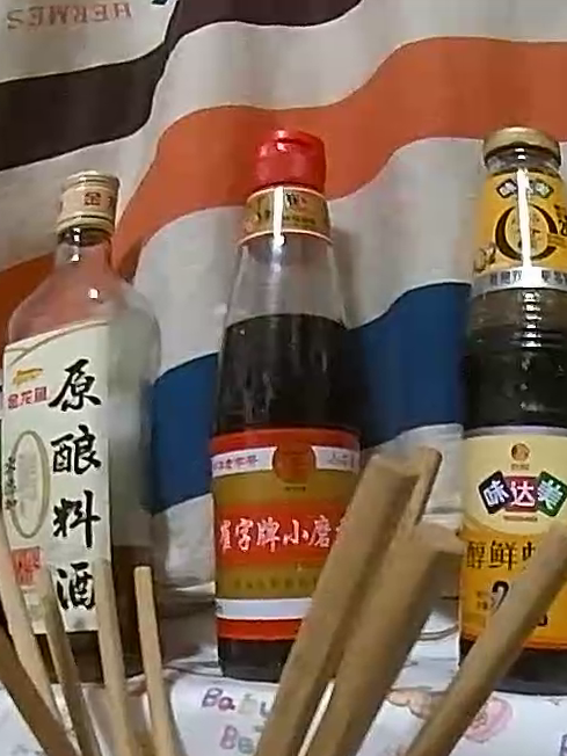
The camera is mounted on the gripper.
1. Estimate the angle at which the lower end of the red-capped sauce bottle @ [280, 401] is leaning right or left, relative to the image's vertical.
3 degrees left
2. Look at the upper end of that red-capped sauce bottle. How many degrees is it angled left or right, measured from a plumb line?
2 degrees right
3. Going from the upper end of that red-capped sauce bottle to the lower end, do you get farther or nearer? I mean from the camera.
nearer
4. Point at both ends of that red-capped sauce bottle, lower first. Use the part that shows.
[271, 680] and [300, 131]
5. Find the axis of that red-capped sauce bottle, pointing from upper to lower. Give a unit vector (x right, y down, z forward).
x=-0.04, y=0.94, z=-0.33
